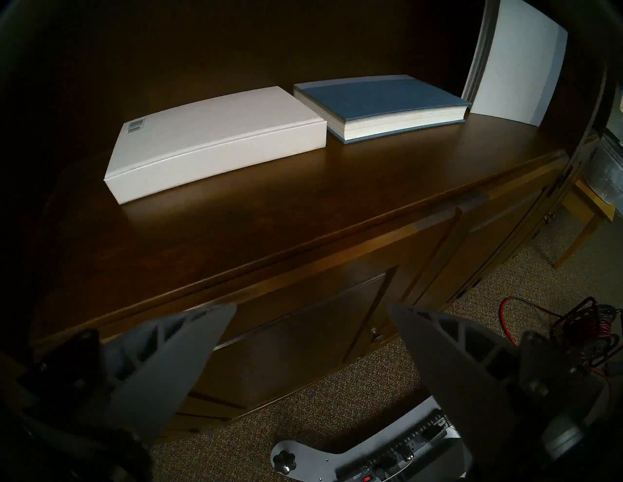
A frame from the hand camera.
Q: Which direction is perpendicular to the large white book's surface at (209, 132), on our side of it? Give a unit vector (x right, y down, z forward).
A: [0.01, -0.64, -0.77]
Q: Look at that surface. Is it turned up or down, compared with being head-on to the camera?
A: up
